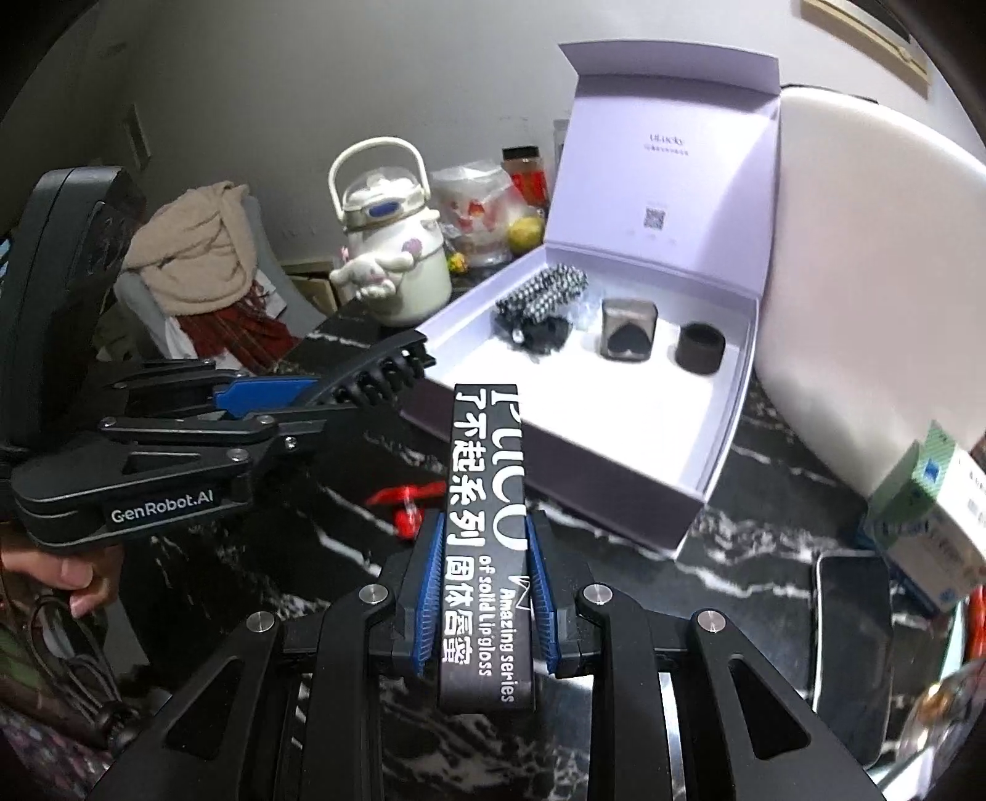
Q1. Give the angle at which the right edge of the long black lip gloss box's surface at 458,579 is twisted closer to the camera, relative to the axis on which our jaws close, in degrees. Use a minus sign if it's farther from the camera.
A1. -1

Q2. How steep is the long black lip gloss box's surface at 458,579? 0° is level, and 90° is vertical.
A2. 10 degrees.

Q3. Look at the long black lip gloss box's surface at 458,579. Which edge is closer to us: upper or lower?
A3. The lower edge.

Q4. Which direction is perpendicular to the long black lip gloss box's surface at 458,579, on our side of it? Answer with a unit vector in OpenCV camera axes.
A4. x=0.04, y=-0.70, z=-0.71

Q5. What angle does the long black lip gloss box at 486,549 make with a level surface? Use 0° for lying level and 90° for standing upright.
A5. 1 degree.

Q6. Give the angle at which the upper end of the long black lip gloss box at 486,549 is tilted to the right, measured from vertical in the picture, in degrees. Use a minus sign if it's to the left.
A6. 1

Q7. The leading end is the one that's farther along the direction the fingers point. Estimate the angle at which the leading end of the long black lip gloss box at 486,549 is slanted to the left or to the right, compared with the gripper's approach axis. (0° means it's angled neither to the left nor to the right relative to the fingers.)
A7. 1 degree to the right.

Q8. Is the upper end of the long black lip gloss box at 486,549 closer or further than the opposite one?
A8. Further.

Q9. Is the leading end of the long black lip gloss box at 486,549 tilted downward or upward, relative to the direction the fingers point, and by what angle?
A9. 33 degrees upward.

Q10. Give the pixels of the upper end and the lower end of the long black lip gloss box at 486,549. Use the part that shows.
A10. 488,382 and 484,713

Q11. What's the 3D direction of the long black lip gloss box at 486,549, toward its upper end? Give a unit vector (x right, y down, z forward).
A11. x=0.00, y=-0.70, z=0.71

